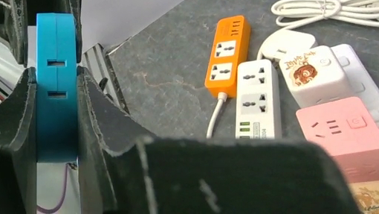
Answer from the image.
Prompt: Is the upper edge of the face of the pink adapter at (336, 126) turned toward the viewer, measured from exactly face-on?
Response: No

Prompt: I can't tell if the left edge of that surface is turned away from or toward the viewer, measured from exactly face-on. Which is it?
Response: Away

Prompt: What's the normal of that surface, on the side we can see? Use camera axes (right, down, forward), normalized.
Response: (-0.45, -0.53, -0.72)

